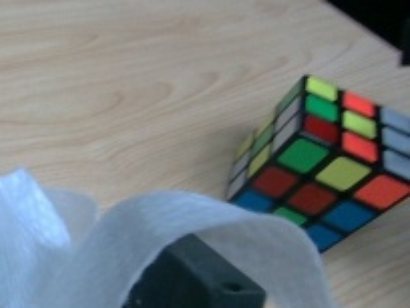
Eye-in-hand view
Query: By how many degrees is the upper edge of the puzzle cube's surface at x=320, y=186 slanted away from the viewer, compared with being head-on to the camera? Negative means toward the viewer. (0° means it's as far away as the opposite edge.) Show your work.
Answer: Normal (right, down, forward): (-0.14, 0.49, -0.86)
Result: -33
